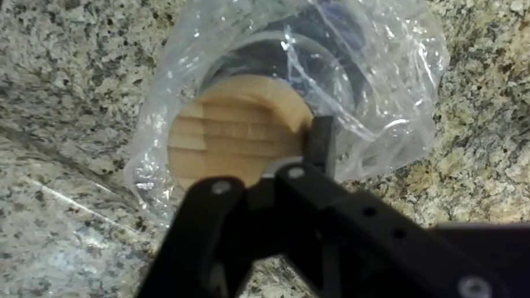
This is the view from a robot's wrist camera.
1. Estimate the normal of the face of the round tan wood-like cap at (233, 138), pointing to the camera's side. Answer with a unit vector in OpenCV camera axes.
x=-0.26, y=0.39, z=-0.88
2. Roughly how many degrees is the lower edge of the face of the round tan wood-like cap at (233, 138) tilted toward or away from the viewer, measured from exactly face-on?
away by 23°
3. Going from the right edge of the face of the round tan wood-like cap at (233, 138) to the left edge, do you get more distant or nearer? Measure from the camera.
more distant
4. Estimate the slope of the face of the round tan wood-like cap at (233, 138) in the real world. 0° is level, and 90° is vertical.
1°
